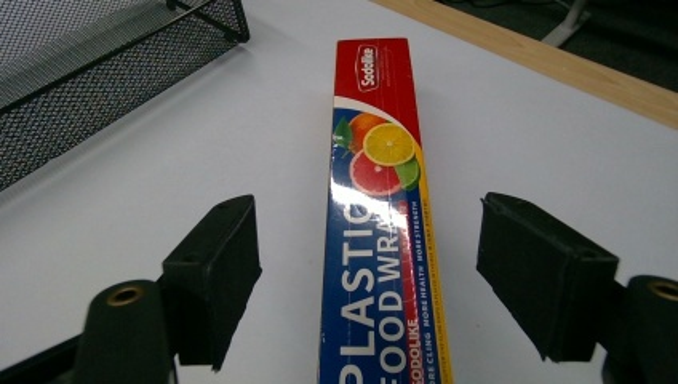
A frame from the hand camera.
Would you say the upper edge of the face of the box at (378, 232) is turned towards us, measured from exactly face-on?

no

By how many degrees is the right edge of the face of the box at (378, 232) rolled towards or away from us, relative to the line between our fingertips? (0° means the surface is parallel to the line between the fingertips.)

4 degrees towards us

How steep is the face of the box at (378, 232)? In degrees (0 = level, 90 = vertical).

2 degrees

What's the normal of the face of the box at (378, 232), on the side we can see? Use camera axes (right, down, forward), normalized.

[-0.06, -0.55, -0.83]

